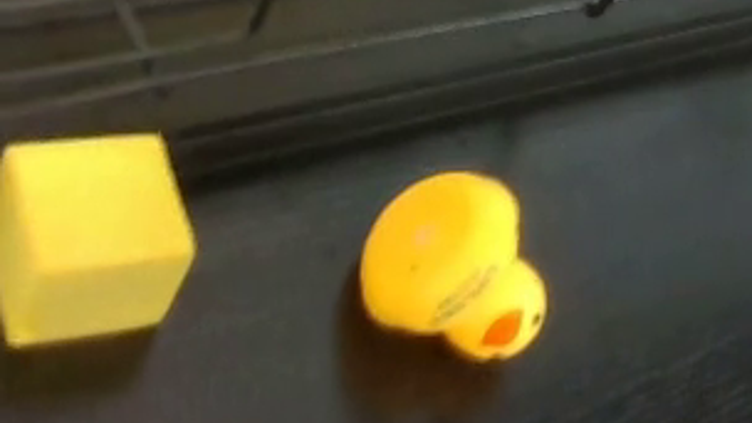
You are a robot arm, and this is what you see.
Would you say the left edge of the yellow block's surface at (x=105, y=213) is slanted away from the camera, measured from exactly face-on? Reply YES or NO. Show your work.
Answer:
Normal (right, down, forward): x=0.26, y=-0.53, z=-0.80
Result: NO
